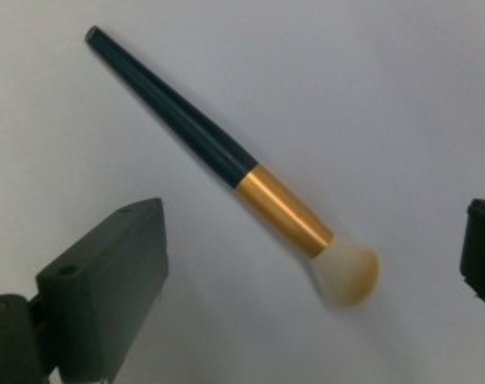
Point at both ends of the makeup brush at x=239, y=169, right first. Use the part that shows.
x=371, y=291 and x=89, y=30

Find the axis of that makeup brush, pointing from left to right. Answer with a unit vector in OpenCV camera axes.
[0.73, 0.68, -0.11]

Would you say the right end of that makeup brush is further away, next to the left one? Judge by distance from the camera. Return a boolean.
False

